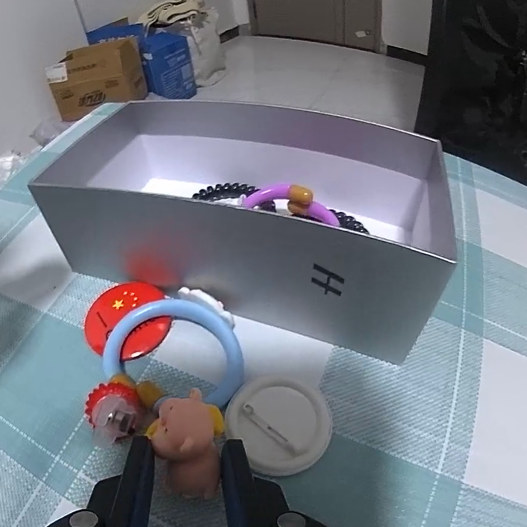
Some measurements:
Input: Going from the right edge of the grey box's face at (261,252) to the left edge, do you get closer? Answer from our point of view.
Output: No
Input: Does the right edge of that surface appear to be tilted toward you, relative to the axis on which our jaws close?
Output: Yes
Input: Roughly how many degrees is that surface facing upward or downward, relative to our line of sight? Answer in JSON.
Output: {"direction": "down", "degrees": 44}
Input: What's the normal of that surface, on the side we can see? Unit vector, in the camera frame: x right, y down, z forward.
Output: [-0.32, 0.67, -0.67]
